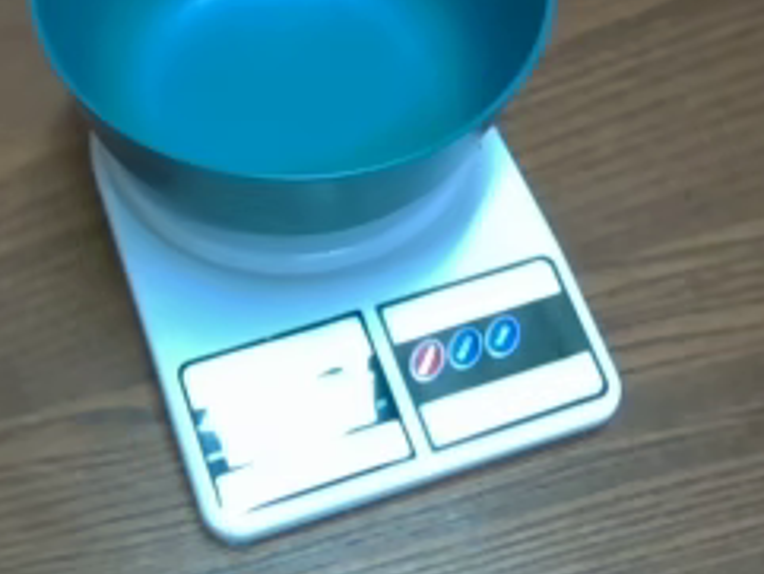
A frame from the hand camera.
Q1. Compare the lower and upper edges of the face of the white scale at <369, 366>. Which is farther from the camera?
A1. Upper

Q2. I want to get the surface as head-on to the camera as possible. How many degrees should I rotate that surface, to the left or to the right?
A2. Turn it left by 8°

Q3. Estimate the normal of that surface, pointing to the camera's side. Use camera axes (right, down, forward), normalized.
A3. x=0.13, y=-0.39, z=-0.91

